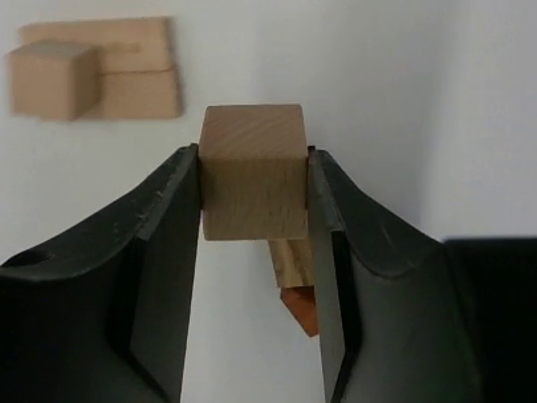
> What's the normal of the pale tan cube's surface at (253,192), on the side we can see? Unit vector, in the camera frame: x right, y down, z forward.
x=-0.02, y=0.61, z=-0.79
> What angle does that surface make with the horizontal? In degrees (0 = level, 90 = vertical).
11 deg
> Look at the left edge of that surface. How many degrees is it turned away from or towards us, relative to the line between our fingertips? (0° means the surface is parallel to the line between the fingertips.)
away by 1 deg
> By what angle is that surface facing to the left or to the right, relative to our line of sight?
left by 3 deg
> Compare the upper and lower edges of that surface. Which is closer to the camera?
upper
